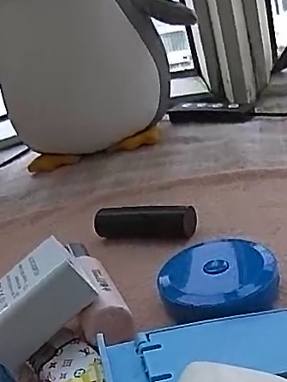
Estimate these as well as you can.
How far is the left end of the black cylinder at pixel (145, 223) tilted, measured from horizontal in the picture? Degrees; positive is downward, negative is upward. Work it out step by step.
Ends: left (94, 223); right (196, 224)
Result: 0

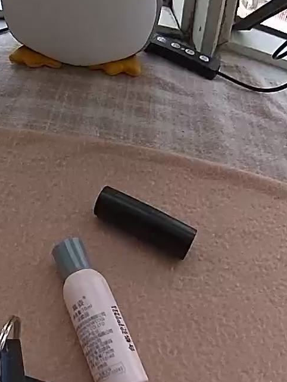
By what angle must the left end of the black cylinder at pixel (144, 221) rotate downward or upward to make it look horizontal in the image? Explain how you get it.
Ends: left (97, 198); right (190, 246)
Result: Turn it down by 27°

